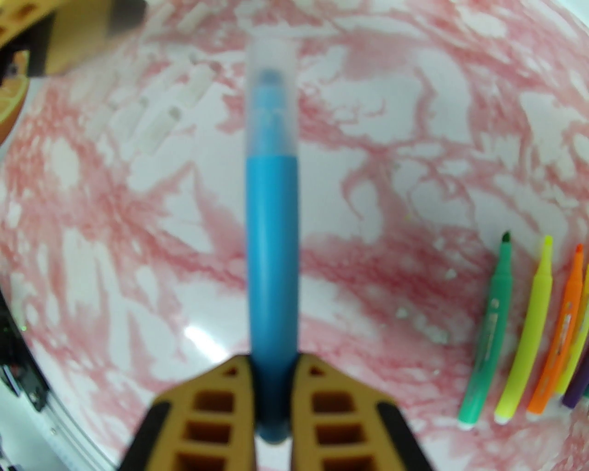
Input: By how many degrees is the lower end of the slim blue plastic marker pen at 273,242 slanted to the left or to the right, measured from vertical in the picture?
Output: 0 degrees
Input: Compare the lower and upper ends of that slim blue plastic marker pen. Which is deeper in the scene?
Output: lower
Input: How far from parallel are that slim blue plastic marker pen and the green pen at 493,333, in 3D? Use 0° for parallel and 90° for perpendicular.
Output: 14 degrees
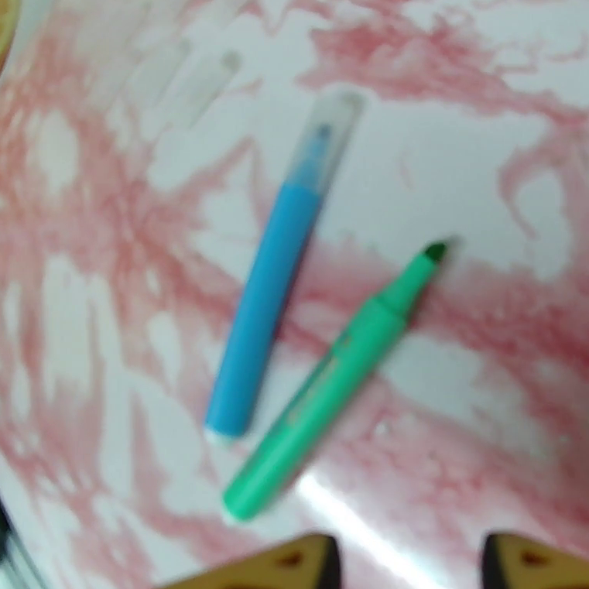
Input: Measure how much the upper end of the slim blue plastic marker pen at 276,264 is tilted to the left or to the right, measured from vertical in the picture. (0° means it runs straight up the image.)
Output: right by 19 degrees
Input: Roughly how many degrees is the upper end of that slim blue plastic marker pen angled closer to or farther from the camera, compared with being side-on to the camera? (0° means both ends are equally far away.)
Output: farther by 6 degrees
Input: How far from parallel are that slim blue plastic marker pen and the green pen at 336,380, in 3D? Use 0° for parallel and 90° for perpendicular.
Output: 23 degrees
